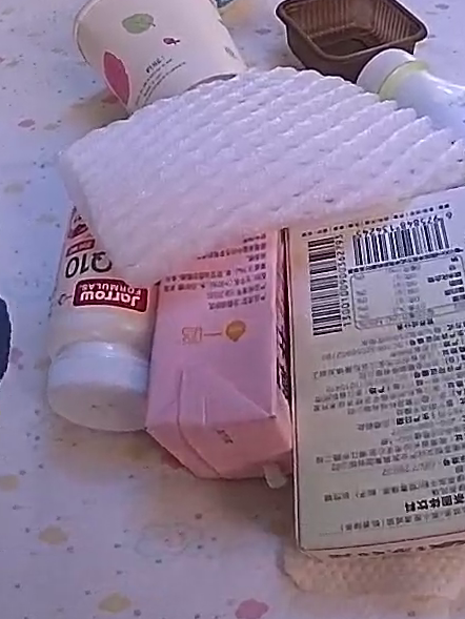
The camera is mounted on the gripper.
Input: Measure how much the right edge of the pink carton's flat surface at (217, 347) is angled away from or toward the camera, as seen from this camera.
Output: toward the camera by 20°
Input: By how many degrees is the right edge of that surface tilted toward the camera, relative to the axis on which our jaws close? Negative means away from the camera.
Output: 15
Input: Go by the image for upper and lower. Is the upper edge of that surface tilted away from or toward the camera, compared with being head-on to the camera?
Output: away from the camera
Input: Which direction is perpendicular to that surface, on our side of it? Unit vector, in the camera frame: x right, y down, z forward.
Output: (-0.29, -0.50, -0.82)
